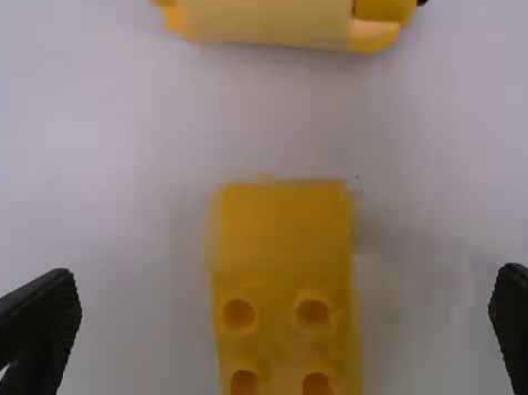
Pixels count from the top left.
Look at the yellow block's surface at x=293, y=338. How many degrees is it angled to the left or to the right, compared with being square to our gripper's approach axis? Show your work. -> Normal (right, down, forward): [-0.12, 0.26, -0.96]
Fingers: [0.04, -0.57, 0.82]
Result: left by 4°
